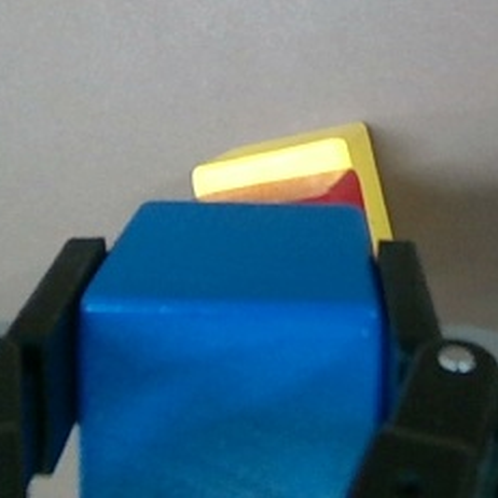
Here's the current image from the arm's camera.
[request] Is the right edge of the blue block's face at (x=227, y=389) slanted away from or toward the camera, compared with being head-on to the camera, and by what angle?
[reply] 9° toward
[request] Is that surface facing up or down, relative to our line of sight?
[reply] down
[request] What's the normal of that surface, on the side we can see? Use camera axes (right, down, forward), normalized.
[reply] x=-0.11, y=0.35, z=-0.93
